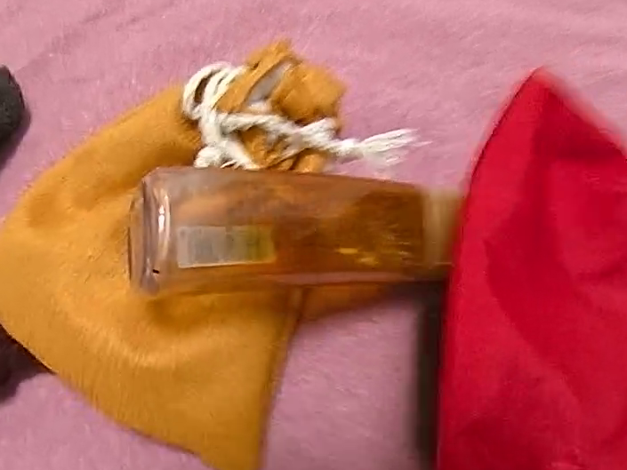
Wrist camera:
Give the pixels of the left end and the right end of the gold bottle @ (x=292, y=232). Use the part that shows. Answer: (x=129, y=241) and (x=457, y=234)
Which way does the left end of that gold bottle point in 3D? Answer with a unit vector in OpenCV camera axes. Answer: x=-0.93, y=-0.01, z=-0.37
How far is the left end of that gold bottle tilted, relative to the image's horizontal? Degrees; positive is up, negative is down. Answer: -1
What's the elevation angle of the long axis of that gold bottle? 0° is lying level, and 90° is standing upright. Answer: 22°
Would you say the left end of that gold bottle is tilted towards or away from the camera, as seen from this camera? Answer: towards
